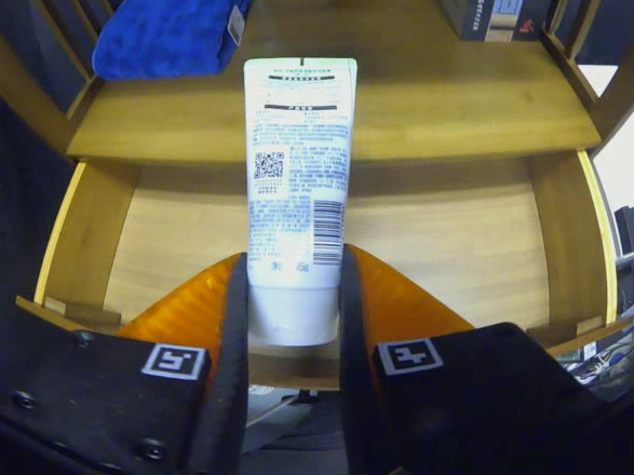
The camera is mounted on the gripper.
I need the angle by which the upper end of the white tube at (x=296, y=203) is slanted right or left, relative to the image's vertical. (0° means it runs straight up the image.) right by 1 degree
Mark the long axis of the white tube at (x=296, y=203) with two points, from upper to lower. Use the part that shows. (x=300, y=56) and (x=293, y=347)
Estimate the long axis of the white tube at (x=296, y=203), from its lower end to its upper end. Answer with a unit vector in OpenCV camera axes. [0.02, -0.98, -0.21]
